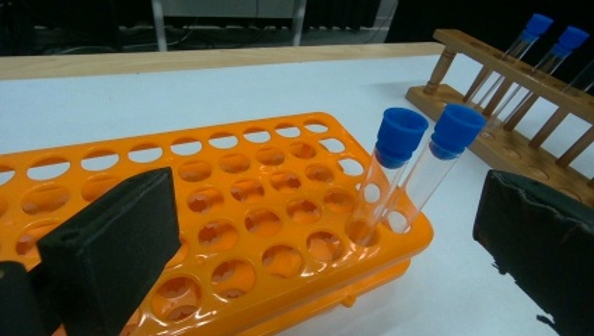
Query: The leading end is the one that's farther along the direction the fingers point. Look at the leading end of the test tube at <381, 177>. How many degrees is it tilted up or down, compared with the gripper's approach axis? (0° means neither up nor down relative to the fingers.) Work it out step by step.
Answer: Ends: lower <353, 242>; upper <411, 110>
Axis, upper to lower (right, down, forward): [-0.08, 0.67, 0.73]
Fingers: [0.00, -0.30, 0.95]
Result: down by 60°
